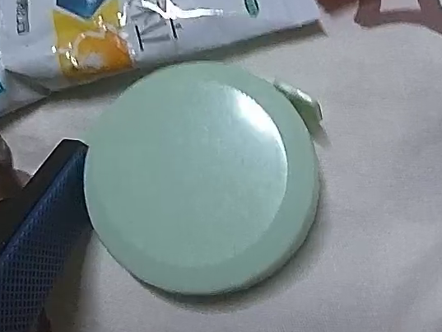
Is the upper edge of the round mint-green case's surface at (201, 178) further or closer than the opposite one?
Further.
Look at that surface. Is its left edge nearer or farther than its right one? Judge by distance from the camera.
Farther.
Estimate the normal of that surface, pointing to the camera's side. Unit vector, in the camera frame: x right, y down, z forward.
(-0.20, -0.17, -0.97)
